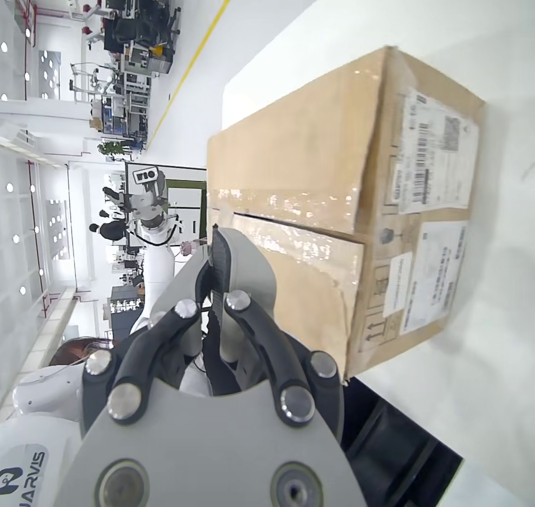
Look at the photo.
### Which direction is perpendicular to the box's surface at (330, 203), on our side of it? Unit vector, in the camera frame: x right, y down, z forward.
(-0.82, 0.09, -0.56)

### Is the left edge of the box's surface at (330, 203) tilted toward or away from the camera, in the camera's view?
away

